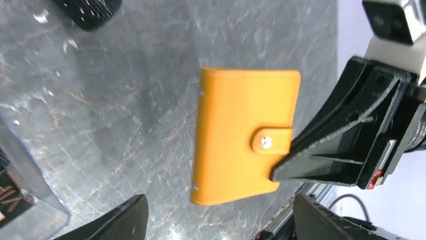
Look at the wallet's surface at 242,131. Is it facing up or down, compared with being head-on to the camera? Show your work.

Normal (right, down, forward): (0.39, 0.29, -0.87)
Result: down

